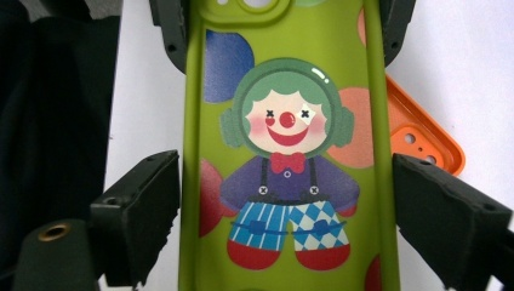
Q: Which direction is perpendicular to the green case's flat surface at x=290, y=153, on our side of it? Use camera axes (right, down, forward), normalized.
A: [-0.03, -0.14, -0.99]
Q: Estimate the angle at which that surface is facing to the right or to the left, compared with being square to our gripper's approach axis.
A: left by 3°
